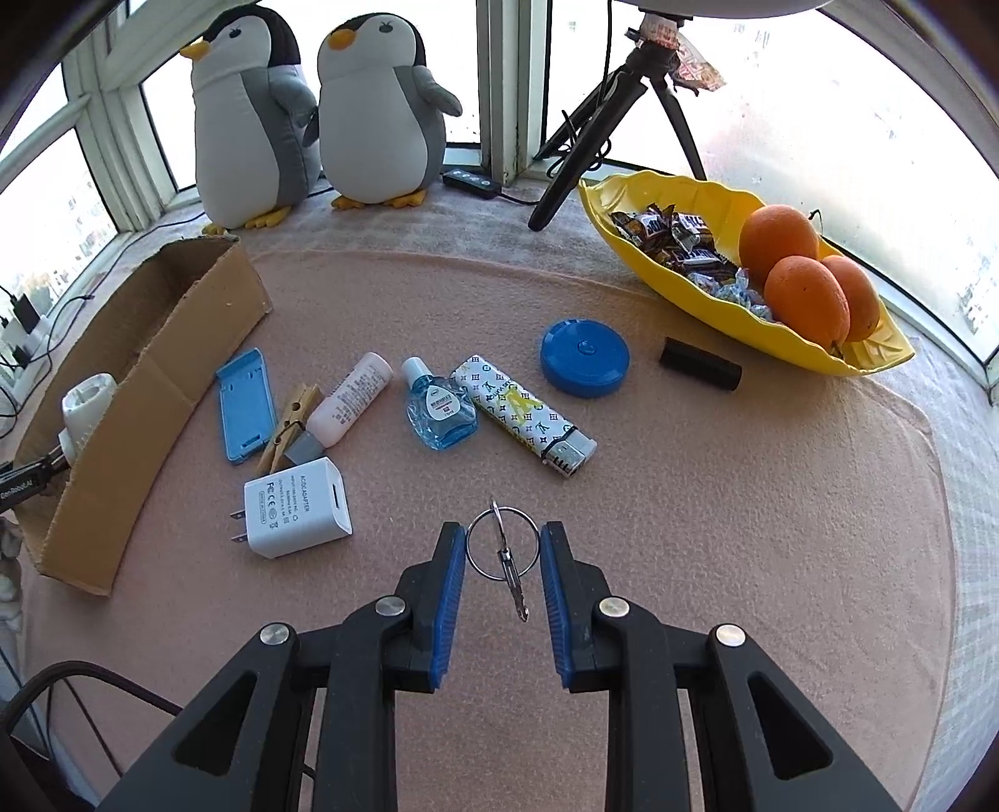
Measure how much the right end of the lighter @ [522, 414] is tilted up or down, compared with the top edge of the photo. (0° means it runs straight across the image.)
down by 38 degrees

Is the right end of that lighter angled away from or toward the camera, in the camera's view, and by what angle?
toward the camera by 20 degrees

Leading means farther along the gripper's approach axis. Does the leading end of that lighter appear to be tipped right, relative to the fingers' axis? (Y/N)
N

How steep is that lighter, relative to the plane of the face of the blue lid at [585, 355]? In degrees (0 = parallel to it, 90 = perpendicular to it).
0 degrees

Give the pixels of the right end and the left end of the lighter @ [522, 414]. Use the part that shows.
[585, 464] and [458, 365]

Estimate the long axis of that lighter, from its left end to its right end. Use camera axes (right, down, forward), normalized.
(0.73, 0.57, -0.38)

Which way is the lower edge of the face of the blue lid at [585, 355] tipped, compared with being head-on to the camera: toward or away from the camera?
toward the camera

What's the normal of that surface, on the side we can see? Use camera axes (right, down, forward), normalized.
(-0.01, -0.54, -0.84)

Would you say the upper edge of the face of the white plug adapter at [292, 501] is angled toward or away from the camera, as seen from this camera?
away from the camera

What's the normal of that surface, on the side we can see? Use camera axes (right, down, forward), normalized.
(0.01, -0.56, -0.83)

